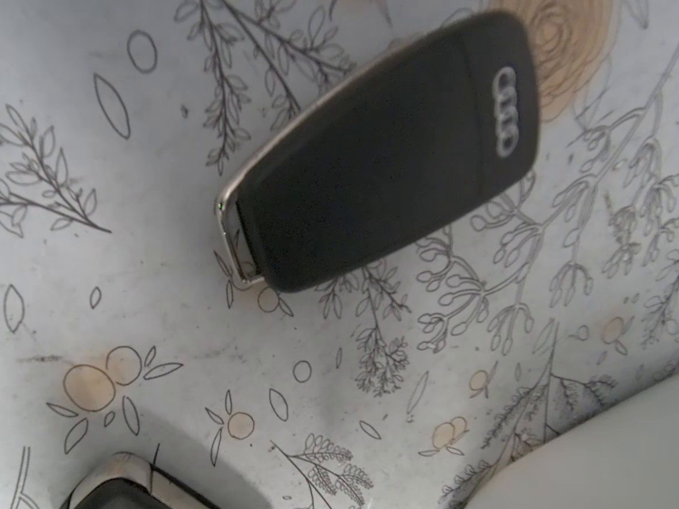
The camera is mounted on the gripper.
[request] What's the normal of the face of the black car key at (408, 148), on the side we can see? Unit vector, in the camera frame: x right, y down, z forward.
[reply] [0.47, 0.22, -0.85]
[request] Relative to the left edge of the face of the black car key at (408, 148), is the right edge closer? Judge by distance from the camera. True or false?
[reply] false
